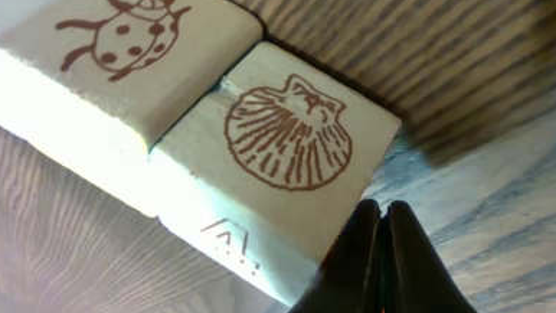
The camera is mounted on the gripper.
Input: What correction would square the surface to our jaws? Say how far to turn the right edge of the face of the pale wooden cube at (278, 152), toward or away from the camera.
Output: Turn it toward the camera by 15 degrees
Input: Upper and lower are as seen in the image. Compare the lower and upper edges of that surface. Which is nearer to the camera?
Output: Lower
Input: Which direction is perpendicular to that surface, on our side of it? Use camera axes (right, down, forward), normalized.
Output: x=0.07, y=-0.41, z=-0.91
